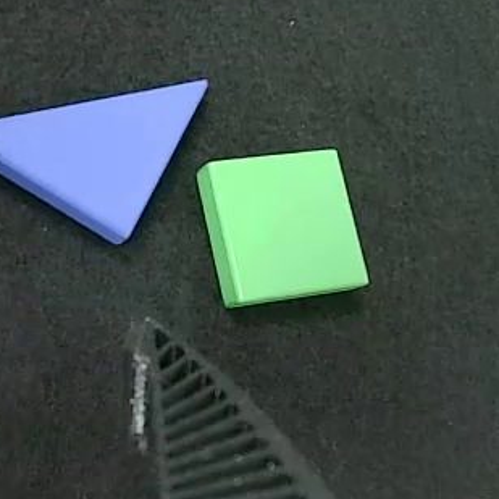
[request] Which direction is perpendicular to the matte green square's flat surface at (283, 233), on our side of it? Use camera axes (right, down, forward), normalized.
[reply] x=0.45, y=-0.23, z=-0.86
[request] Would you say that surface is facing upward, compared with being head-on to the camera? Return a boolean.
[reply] True
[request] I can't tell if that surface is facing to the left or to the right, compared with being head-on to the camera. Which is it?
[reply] Right
